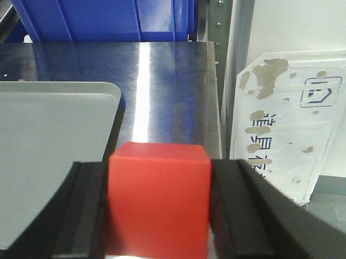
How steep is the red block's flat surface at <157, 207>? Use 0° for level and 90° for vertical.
58 degrees
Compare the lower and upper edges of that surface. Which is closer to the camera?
Upper
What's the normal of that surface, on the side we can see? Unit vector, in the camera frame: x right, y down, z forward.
[0.03, 0.20, -0.98]
